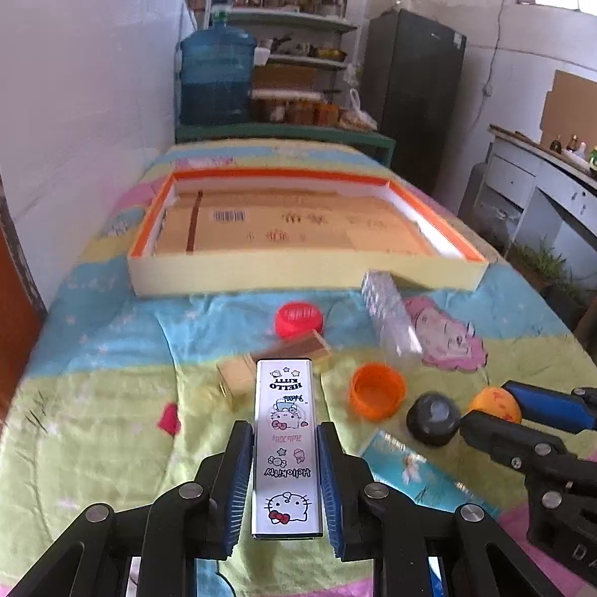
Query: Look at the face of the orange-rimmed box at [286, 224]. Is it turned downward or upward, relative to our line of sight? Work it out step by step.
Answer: Normal (right, down, forward): x=0.12, y=-0.78, z=-0.61
Result: upward
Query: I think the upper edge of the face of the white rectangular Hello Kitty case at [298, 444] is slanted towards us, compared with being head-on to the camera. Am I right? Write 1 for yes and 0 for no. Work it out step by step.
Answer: Normal (right, down, forward): x=0.09, y=-0.72, z=-0.69
Result: 0
